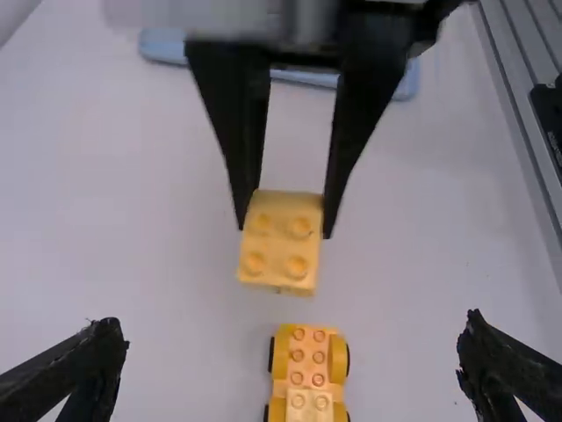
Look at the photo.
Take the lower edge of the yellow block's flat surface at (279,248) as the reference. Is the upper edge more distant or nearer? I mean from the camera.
more distant
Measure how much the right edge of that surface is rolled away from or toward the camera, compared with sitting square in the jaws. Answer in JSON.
{"direction": "toward", "degrees": 3}
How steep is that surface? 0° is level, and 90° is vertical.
10 deg
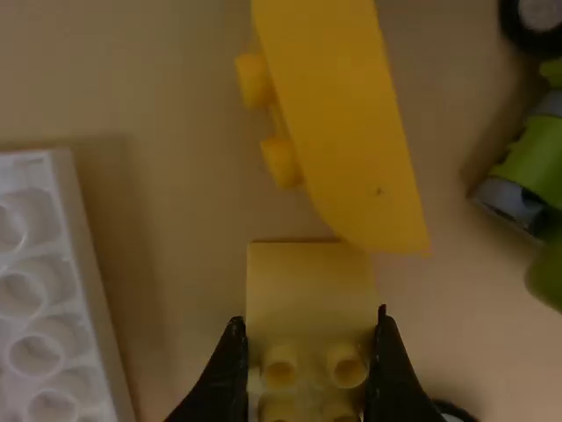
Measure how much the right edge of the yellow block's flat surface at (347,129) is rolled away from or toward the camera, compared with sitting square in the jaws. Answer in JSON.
{"direction": "away", "degrees": 6}
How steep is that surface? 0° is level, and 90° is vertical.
2 deg
